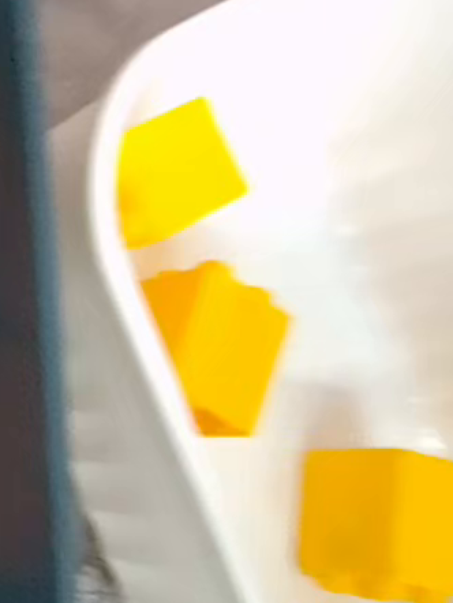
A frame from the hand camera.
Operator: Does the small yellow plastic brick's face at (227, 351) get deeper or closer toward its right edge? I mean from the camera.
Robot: Deeper
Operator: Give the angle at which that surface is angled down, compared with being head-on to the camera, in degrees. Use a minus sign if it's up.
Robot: -7
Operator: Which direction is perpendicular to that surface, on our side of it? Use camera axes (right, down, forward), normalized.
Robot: [0.72, -0.13, -0.68]
